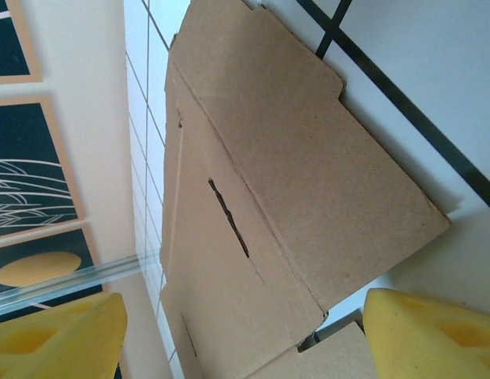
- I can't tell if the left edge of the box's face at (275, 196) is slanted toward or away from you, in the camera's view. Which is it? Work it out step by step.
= Normal (right, down, forward): (-0.87, 0.21, -0.44)
Result: Away from me.
